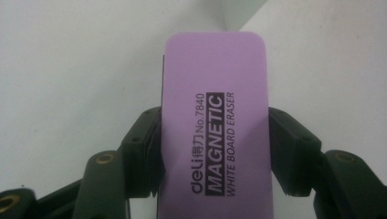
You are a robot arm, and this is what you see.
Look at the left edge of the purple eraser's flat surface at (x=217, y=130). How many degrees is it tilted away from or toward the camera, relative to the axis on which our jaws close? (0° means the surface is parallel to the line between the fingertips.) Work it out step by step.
Normal (right, down, forward): [-0.02, -0.14, -0.99]
Line between the fingertips: [1.00, 0.00, 0.00]
Result: Away from the camera by 1°
